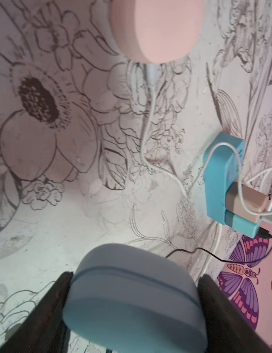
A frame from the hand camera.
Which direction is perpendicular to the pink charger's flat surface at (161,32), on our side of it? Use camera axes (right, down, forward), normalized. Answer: x=0.66, y=0.41, z=-0.63
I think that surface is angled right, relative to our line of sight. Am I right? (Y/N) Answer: Y
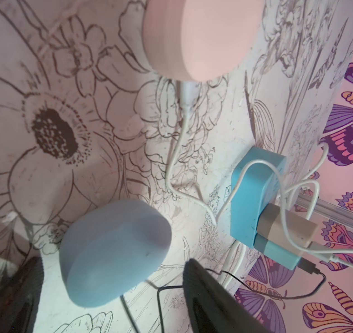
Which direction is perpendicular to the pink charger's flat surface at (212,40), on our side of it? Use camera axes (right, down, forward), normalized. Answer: x=0.75, y=0.39, z=-0.54
